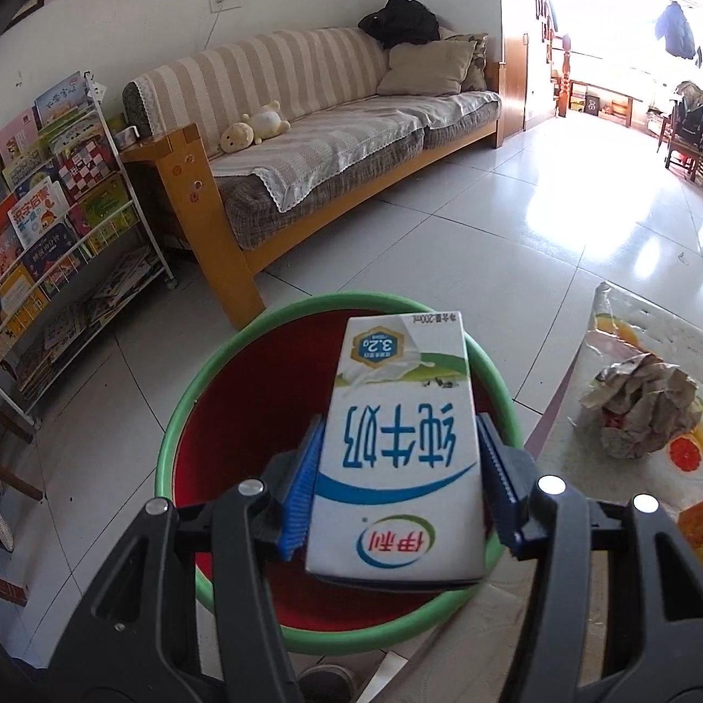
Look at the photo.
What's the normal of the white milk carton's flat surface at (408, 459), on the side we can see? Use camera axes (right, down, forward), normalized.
(-0.19, -0.66, -0.72)
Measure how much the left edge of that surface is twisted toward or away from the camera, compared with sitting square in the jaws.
5 deg away
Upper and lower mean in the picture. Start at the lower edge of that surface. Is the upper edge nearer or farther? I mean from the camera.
farther
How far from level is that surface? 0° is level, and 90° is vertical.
4 deg
